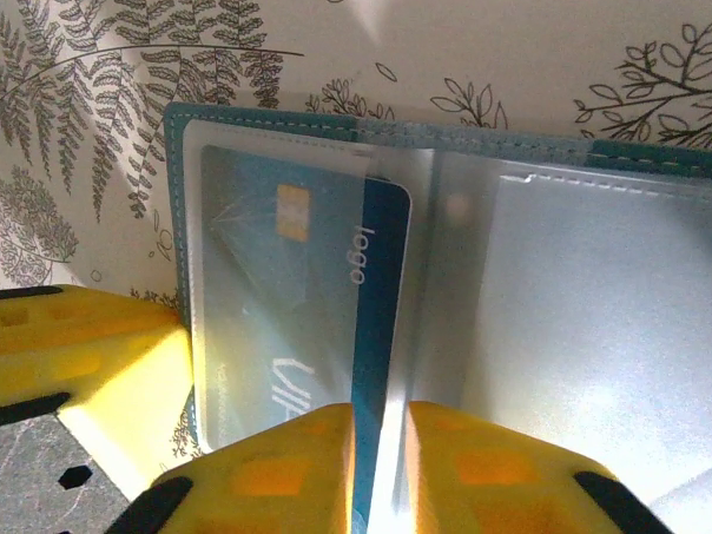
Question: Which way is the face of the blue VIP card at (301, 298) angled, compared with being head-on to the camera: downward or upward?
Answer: down

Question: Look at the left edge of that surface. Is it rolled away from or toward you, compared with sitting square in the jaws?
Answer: away

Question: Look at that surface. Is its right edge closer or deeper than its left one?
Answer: closer

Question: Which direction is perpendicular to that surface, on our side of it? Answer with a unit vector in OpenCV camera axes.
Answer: [-0.52, 0.26, -0.81]

